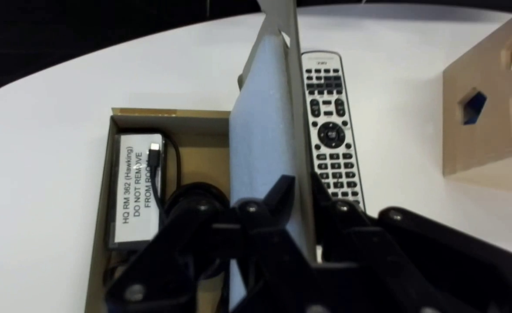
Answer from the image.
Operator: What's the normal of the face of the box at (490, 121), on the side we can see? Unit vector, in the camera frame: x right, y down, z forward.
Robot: x=-0.97, y=-0.20, z=-0.11
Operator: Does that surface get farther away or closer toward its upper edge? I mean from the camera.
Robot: farther away
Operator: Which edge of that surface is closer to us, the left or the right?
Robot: right
